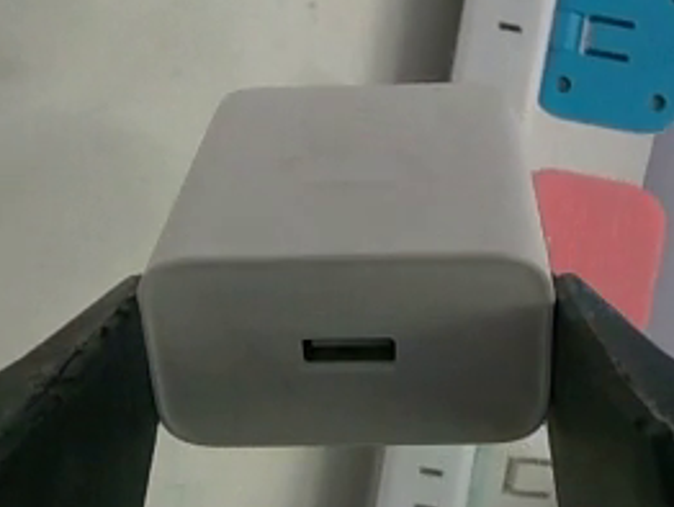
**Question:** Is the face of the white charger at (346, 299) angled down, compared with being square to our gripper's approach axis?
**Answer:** no

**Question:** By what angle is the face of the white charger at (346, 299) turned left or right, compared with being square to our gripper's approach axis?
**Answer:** 2° left

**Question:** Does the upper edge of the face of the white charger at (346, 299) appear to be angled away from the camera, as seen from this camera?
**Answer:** no

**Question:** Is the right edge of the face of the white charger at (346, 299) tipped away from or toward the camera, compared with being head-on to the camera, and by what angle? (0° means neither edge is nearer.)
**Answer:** 5° toward

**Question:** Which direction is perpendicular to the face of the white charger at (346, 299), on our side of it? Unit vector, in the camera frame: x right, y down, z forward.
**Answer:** x=-0.08, y=0.53, z=-0.84

